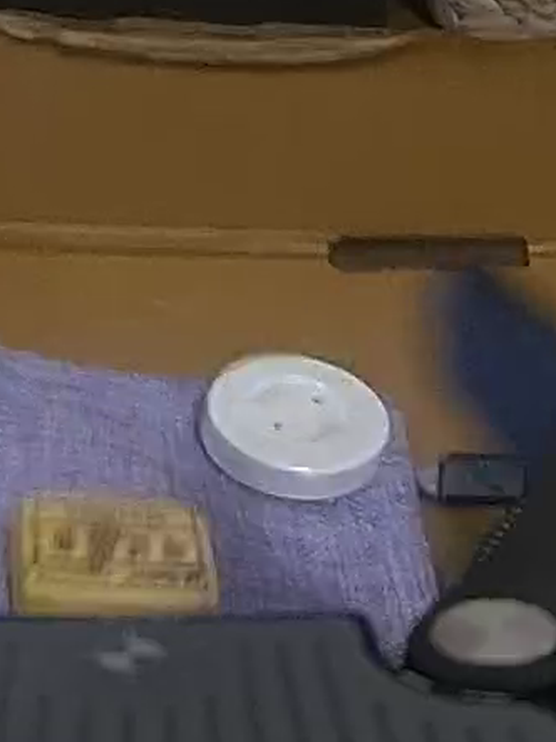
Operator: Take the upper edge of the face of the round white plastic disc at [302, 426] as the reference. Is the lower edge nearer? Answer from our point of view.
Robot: Yes
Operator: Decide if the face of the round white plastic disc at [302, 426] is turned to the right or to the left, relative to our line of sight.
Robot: To the right
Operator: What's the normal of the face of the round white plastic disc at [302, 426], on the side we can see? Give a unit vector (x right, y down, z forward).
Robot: (0.16, -0.73, -0.66)
